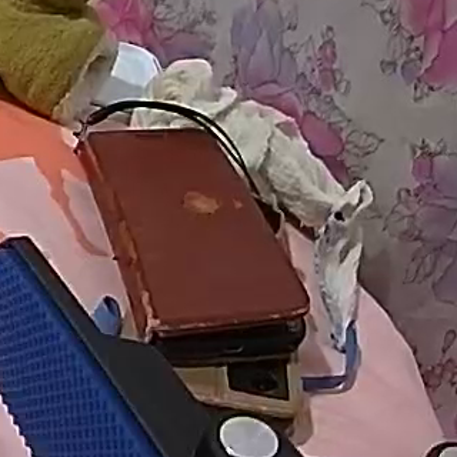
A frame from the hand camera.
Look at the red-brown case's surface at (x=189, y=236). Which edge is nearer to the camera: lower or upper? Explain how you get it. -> Normal (right, down, forward): x=0.20, y=-0.82, z=-0.54
Result: lower
